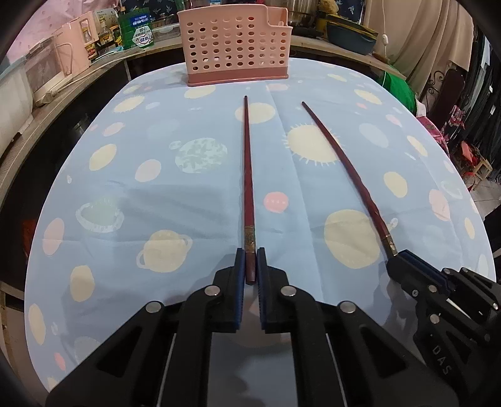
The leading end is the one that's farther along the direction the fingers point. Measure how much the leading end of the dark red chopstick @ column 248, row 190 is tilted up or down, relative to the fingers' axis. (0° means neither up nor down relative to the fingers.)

Up by 42 degrees

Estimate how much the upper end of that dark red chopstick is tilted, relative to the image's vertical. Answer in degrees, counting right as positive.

-2

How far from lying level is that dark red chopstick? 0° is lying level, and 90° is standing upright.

0 degrees

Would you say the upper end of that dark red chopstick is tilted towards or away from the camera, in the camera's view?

Away from the camera

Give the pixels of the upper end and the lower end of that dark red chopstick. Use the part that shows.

column 245, row 95 and column 251, row 284

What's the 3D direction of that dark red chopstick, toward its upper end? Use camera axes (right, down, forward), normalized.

(-0.03, -0.84, 0.53)

